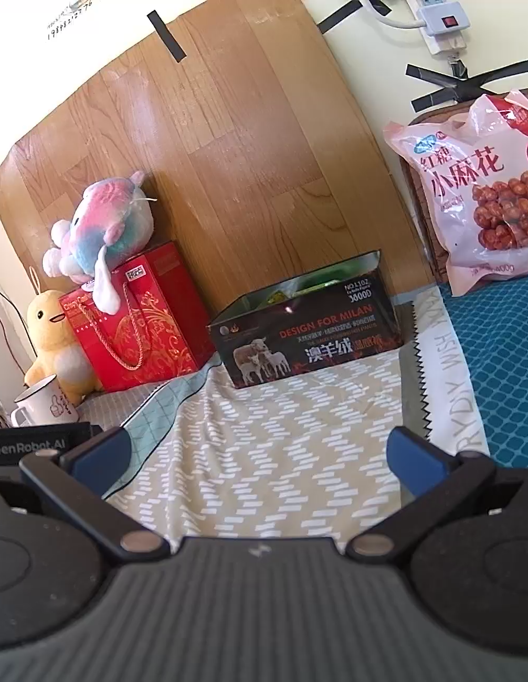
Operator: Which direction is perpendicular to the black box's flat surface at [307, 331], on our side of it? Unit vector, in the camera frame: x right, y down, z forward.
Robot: (-0.30, 0.38, -0.87)
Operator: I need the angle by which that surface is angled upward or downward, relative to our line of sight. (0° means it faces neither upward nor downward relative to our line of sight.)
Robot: Down by 22°.
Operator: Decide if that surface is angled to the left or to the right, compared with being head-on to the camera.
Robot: Left.
